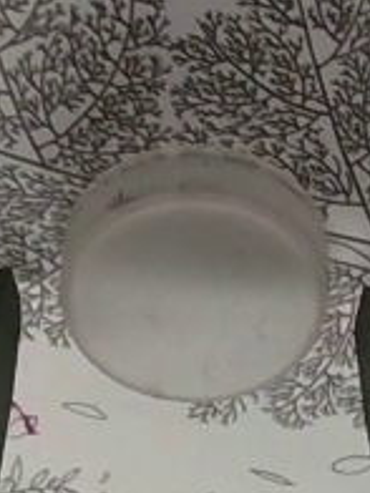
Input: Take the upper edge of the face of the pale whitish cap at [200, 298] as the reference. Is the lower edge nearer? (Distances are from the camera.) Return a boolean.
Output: false
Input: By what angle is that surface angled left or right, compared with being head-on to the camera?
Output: 0 degrees
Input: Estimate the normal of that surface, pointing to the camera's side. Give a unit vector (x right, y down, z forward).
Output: (-0.02, 0.52, -0.85)
